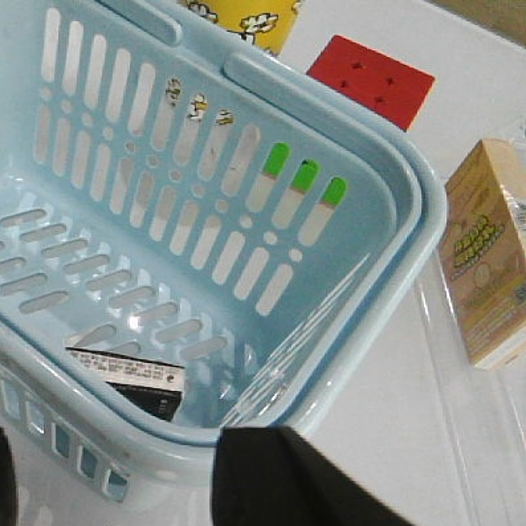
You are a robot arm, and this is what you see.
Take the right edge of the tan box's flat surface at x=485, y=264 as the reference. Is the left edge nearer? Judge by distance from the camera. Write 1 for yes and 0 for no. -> 0
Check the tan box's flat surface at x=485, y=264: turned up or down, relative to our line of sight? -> Up
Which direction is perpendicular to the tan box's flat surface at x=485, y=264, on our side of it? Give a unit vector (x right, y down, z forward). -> x=-0.94, y=-0.13, z=-0.31
